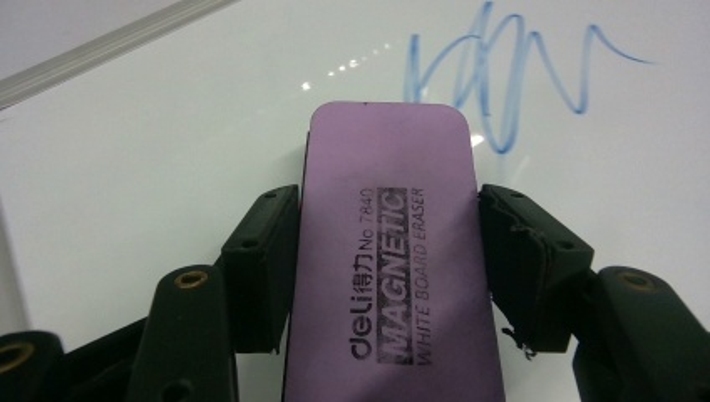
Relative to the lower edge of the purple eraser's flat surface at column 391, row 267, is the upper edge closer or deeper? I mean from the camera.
deeper
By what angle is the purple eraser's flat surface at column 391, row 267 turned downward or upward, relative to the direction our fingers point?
44° up
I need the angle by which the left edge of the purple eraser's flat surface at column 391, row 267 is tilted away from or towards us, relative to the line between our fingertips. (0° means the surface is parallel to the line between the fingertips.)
0°
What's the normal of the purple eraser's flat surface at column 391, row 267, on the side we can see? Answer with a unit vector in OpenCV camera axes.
[0.00, -0.44, -0.90]
